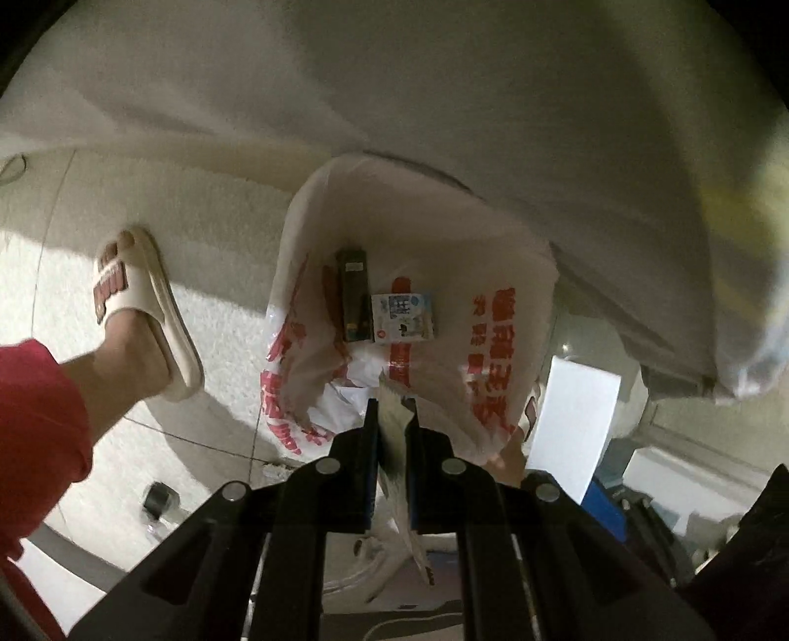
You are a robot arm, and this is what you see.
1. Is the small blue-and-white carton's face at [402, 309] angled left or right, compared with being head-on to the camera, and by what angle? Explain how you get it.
Normal (right, down, forward): x=0.38, y=-0.05, z=-0.92
Result: right by 24 degrees
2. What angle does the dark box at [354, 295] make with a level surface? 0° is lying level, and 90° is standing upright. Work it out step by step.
Ends: lower [360, 342]; upper [349, 248]
Axis, upper to lower (right, down, forward): x=0.09, y=0.98, z=0.17
Up: x=0.32, y=0.14, z=-0.94
Result: 0 degrees
